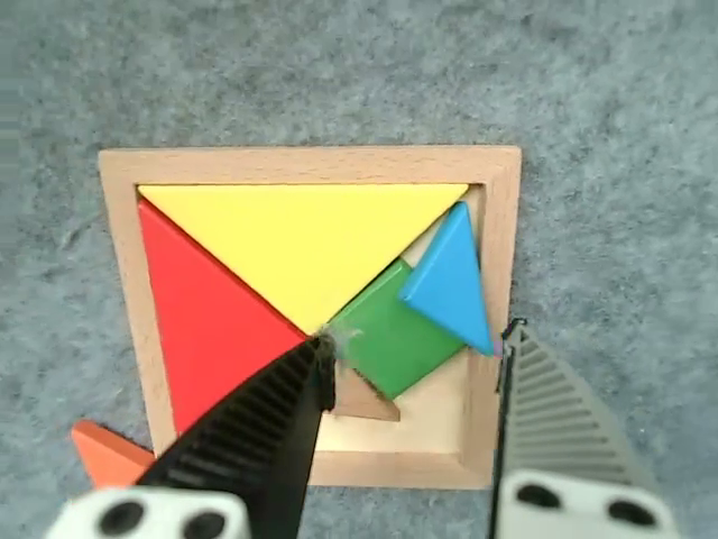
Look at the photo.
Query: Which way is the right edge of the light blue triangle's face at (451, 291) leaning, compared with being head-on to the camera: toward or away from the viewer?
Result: Away
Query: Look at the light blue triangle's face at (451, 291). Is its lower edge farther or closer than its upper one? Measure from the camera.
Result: Farther
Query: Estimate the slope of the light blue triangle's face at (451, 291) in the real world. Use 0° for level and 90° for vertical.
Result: 17°
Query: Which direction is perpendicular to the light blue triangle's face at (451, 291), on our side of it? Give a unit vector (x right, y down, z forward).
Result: [0.19, 0.16, -0.97]
